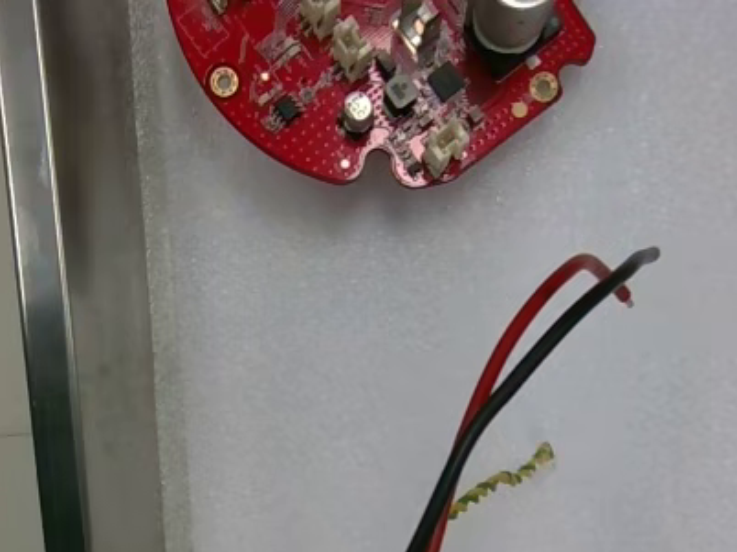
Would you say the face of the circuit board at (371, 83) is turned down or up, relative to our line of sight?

Up

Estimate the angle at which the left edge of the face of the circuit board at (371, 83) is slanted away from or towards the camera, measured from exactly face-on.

Towards by 3 degrees

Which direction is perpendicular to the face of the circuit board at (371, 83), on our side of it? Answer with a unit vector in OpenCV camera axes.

x=0.04, y=-0.27, z=-0.96

